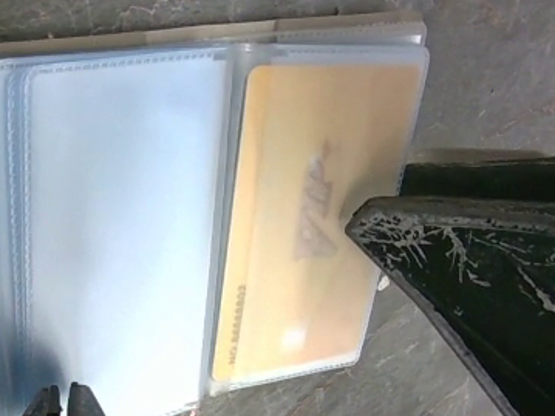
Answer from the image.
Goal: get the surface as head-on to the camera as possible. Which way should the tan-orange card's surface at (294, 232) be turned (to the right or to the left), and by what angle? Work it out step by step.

Normal (right, down, forward): [0.61, 0.26, -0.75]
Result: turn it left by 41°

